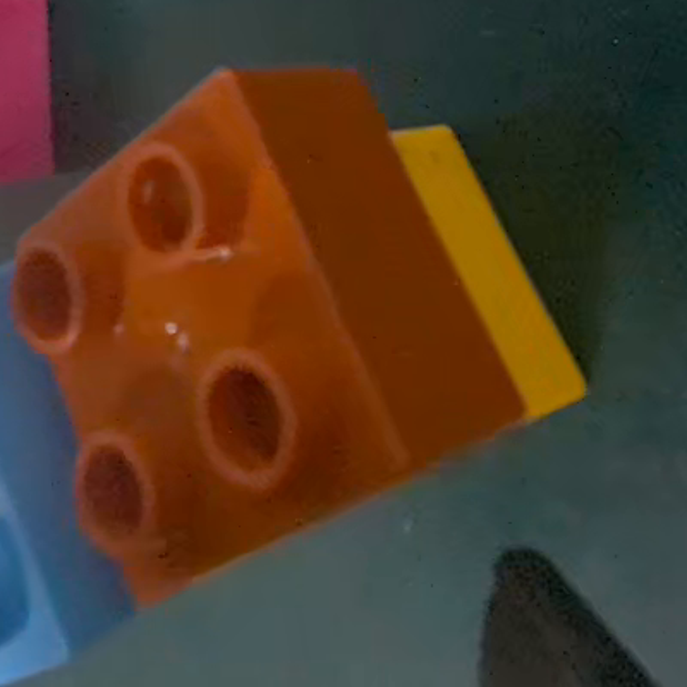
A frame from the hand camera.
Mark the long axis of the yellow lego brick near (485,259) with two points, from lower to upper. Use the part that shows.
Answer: (562,407) and (414,122)
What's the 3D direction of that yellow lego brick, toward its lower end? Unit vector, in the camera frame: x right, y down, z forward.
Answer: (0.42, 0.90, -0.07)
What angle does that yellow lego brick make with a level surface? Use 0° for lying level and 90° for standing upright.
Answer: 3°.
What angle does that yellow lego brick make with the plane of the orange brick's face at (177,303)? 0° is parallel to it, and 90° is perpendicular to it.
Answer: 6°.
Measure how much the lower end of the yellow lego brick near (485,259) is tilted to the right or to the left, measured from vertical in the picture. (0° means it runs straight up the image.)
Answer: 27° right.
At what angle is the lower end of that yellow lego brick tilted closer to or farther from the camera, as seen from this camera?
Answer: 4° closer.
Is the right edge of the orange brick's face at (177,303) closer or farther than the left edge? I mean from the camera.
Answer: Closer.
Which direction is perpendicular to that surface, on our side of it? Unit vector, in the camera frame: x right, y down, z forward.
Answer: (-0.55, 0.09, -0.83)
